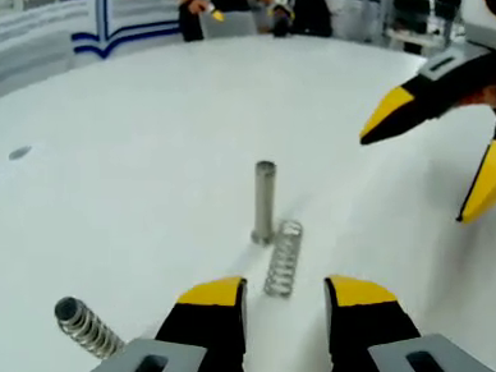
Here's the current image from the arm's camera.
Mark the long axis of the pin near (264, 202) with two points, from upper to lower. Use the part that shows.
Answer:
(265, 160) and (263, 244)
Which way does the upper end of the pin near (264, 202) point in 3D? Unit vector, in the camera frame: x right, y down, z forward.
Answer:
x=-0.01, y=-0.79, z=-0.61
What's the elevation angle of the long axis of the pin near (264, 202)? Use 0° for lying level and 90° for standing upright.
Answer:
89°
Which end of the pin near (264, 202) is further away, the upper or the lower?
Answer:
The lower end
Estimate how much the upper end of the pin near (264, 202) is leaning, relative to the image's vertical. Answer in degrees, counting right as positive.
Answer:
1
